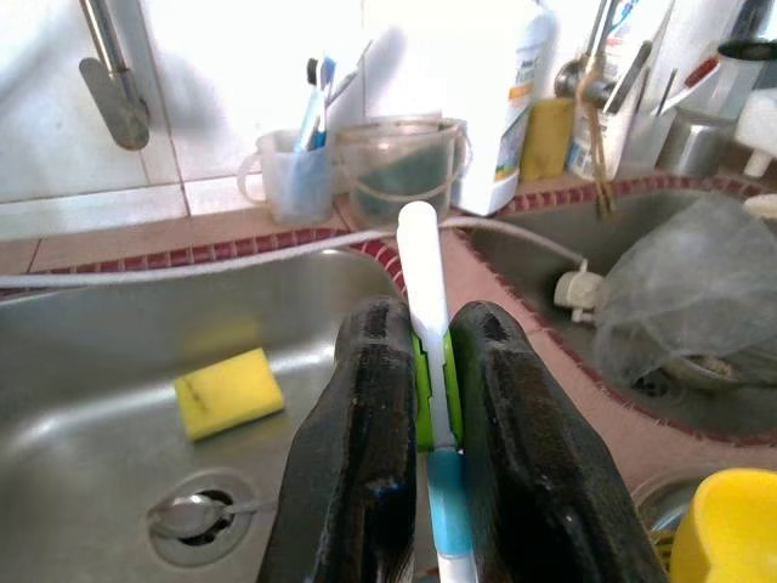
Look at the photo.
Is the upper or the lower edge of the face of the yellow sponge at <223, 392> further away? upper
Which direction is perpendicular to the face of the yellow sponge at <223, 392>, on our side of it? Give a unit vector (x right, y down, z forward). (0.14, -0.60, -0.79)
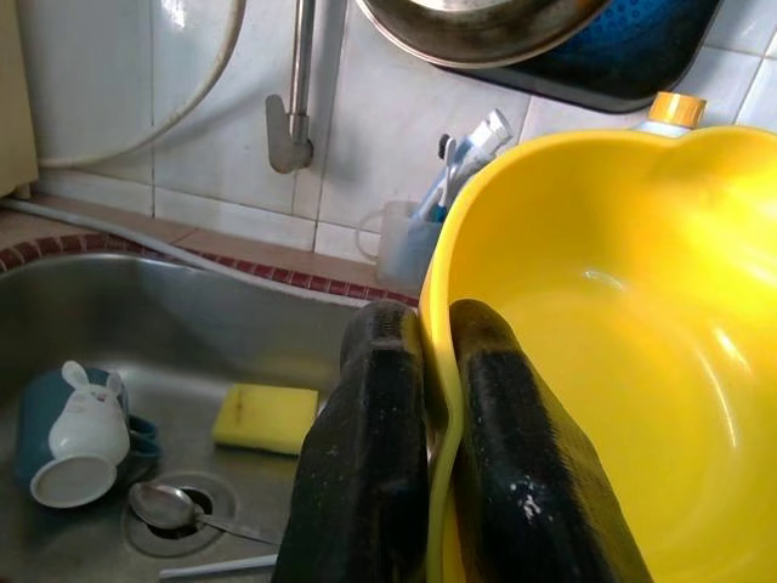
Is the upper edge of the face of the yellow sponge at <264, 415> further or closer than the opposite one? further
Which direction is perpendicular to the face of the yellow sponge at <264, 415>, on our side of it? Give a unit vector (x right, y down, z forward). (0.18, -0.71, -0.68)
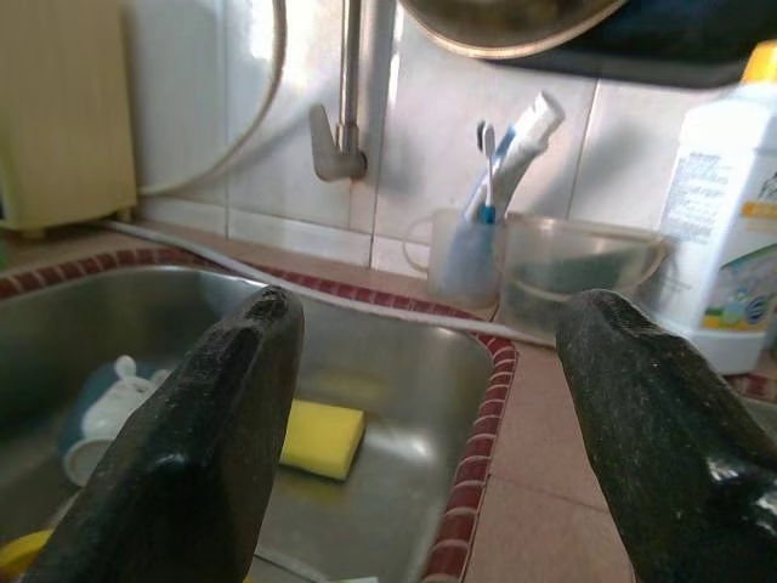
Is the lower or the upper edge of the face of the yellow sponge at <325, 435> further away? upper
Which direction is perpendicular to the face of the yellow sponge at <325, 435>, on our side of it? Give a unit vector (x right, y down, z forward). (0.02, -0.78, -0.63)
